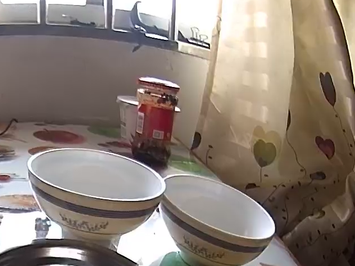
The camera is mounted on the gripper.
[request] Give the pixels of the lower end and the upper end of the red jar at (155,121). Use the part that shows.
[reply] (148,164) and (160,78)
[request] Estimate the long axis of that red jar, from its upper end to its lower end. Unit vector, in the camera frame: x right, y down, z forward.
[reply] x=-0.22, y=0.96, z=0.19
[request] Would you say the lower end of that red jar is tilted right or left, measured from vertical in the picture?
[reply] left
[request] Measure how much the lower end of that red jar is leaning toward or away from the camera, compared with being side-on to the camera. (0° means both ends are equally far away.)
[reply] away by 10 deg
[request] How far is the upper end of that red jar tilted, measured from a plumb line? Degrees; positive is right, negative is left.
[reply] 1
